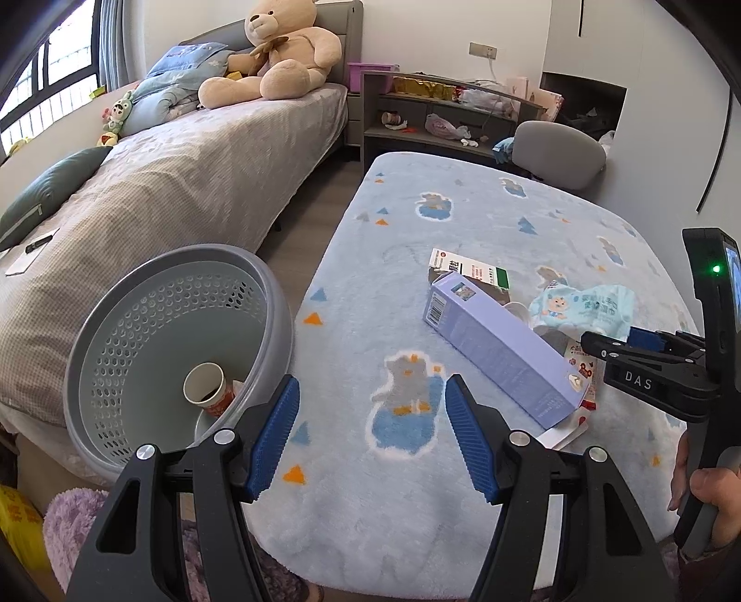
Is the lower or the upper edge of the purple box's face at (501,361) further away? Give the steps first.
Normal (right, down, forward): x=-0.75, y=0.45, z=-0.49
Result: Lower.
